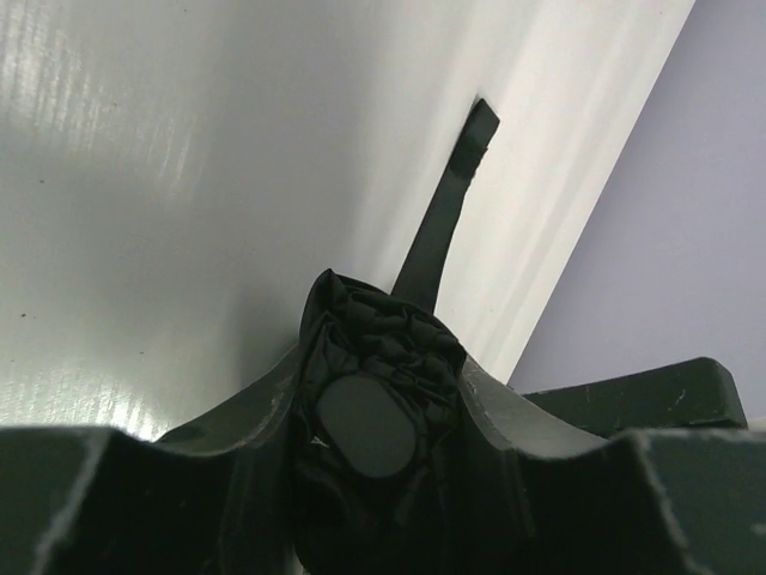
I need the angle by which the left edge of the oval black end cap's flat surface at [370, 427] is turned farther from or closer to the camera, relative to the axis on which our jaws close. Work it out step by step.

Normal (right, down, forward): x=0.12, y=-0.67, z=-0.73
Line between the fingertips: x=1.00, y=-0.01, z=0.00
Result: closer to the camera by 7°

